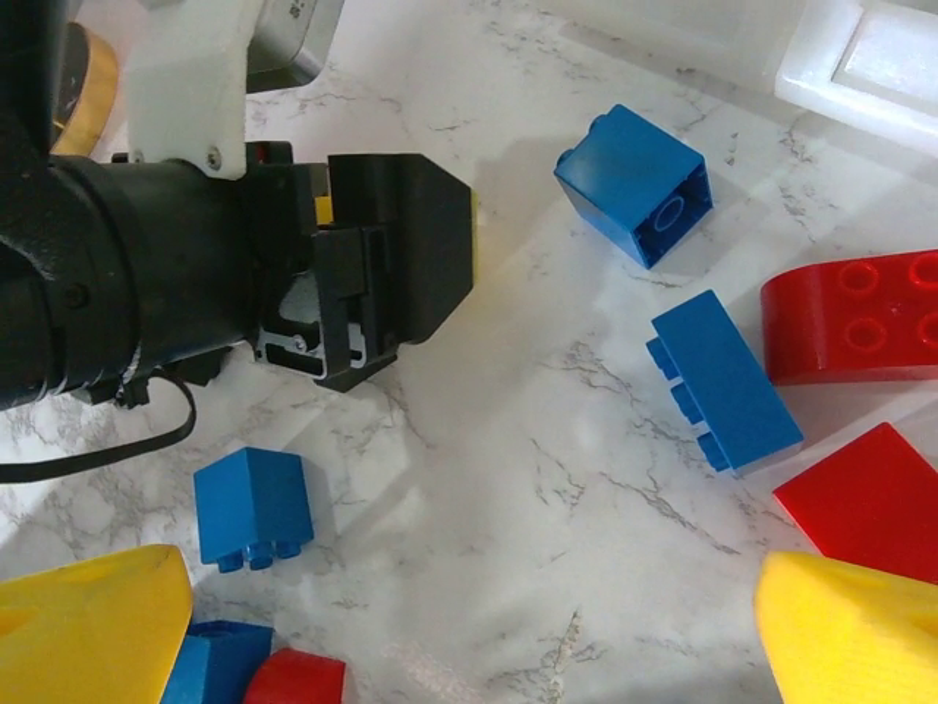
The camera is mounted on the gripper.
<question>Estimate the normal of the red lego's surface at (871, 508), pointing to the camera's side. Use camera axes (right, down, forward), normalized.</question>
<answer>x=-0.44, y=-0.28, z=-0.85</answer>
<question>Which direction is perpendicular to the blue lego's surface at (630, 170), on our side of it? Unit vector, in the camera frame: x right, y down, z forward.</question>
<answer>x=-0.45, y=-0.27, z=-0.85</answer>
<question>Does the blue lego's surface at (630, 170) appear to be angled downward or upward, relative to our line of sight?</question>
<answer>Up</answer>
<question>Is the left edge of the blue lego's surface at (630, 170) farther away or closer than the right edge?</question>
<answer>Farther away</answer>
